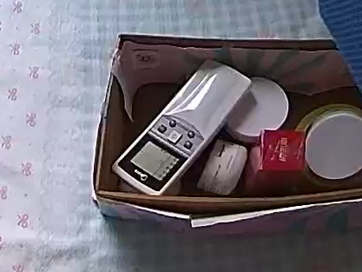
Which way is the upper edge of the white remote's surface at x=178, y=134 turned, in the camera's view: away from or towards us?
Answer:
away
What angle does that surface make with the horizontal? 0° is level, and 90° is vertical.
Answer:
7°
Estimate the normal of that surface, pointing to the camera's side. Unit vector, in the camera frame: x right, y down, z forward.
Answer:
(-0.02, -0.36, -0.93)
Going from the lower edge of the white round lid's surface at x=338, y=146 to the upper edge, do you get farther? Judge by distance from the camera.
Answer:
no
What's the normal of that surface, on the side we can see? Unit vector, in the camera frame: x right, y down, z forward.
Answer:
(-0.23, 0.12, -0.97)
